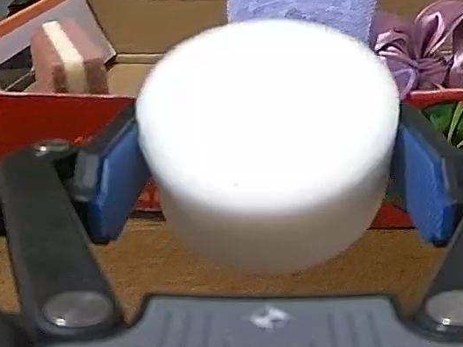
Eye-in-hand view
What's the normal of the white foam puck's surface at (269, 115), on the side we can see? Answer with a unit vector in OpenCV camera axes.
x=-0.04, y=-0.56, z=-0.83

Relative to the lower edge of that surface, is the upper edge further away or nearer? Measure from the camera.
further away

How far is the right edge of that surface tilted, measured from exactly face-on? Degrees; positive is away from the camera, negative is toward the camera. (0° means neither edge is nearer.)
0

